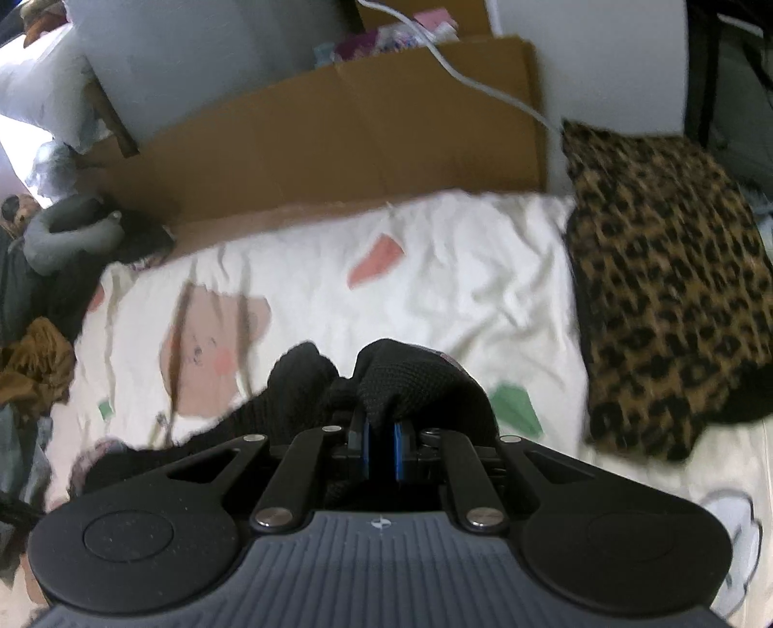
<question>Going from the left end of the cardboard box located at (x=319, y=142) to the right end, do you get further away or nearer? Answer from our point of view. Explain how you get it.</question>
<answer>Ends: right (x=546, y=131); left (x=101, y=206)
Axis, left to right (right, down, forward): [0.91, 0.11, -0.39]
Result: Nearer</answer>
